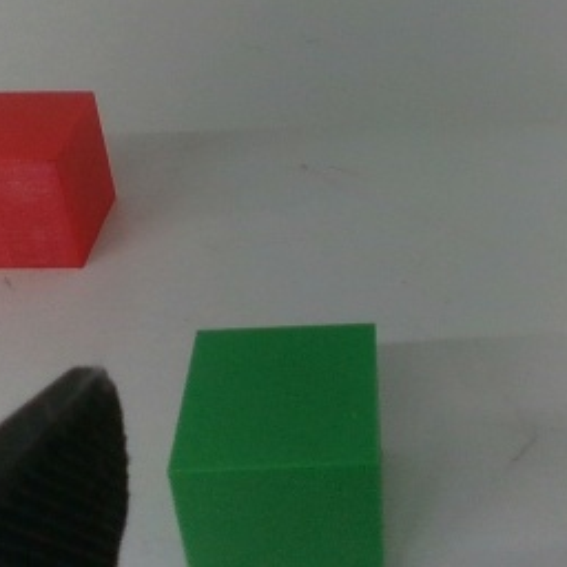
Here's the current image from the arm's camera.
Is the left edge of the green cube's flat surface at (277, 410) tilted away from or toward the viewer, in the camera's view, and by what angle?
8° away from the viewer
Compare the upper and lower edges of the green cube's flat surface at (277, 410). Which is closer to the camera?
the lower edge
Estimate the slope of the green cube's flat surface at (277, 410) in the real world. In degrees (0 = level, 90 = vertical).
2°
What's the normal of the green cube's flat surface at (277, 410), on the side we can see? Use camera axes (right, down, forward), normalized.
x=-0.10, y=-0.77, z=-0.63
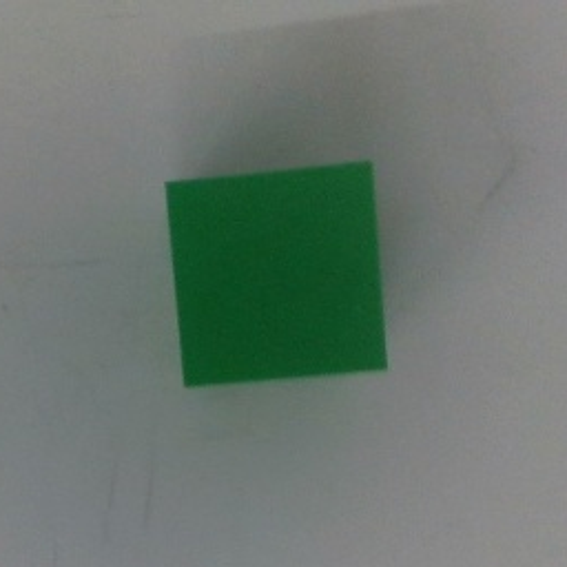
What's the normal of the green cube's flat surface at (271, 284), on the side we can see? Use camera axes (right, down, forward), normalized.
x=0.08, y=-0.03, z=-1.00
